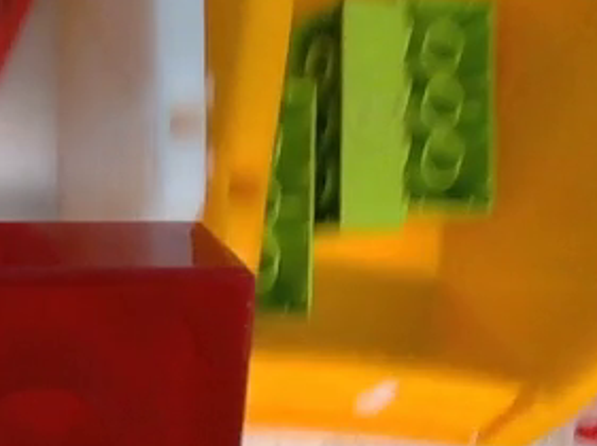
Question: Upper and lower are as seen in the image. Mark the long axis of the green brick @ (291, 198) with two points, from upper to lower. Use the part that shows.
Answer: (301, 79) and (281, 312)

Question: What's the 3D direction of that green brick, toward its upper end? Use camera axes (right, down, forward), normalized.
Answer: (0.07, -0.99, 0.13)

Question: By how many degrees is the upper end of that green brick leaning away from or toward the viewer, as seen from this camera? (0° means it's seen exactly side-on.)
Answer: away by 9°

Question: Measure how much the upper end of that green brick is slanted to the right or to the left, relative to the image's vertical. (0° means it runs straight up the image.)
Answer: right by 5°

